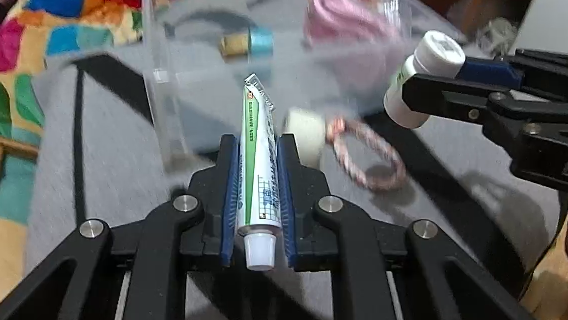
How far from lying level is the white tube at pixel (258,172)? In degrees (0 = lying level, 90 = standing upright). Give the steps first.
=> Ends: upper (255,74); lower (261,270)
Axis, lower to upper (right, down, forward): (-0.08, -0.78, 0.62)
Up: (0.13, -0.58, -0.81)
Result: 3 degrees.
